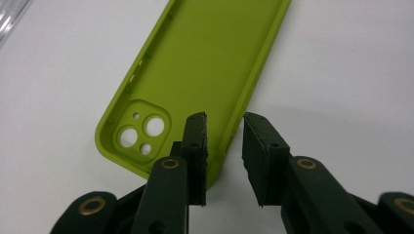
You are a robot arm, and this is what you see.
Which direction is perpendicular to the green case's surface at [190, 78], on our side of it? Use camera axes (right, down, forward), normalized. (-0.16, -0.24, -0.96)
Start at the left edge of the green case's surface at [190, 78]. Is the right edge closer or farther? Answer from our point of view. Closer
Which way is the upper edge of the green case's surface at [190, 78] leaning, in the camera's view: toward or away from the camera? Away
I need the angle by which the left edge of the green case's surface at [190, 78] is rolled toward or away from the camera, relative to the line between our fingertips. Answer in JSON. {"direction": "away", "degrees": 10}
